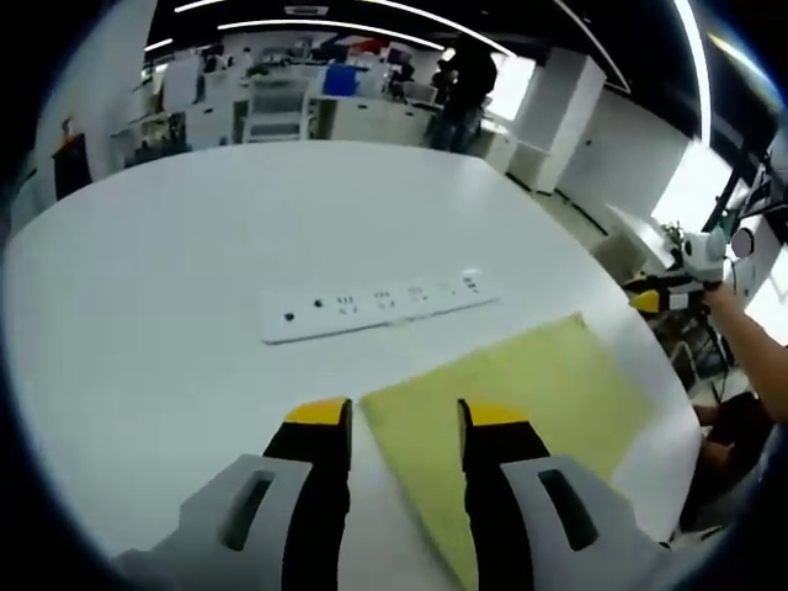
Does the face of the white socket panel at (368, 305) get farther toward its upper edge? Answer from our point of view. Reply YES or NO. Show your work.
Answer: Normal (right, down, forward): (0.22, -0.65, -0.72)
Result: YES
